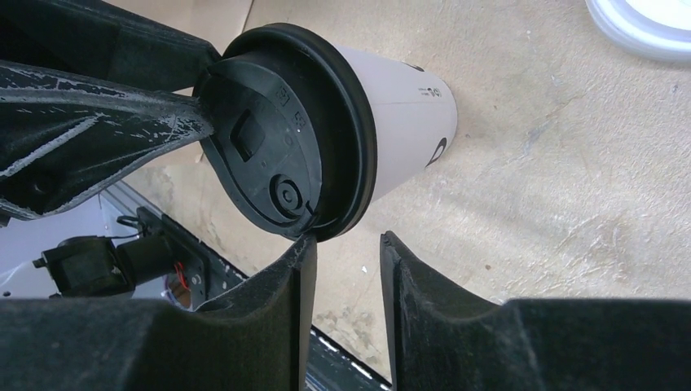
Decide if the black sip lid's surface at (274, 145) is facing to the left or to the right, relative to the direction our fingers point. left
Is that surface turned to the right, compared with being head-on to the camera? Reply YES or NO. NO
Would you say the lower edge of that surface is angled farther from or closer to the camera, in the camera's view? farther
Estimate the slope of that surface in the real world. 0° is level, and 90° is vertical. 7 degrees
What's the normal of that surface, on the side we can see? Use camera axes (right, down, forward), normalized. x=-0.60, y=0.37, z=-0.71
